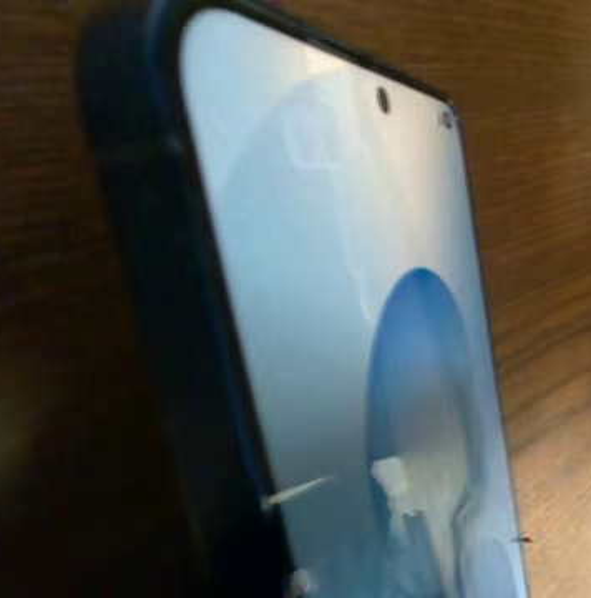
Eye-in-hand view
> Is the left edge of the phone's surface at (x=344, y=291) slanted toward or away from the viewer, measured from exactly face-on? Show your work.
Normal (right, down, forward): (0.67, -0.04, -0.74)
Result: toward
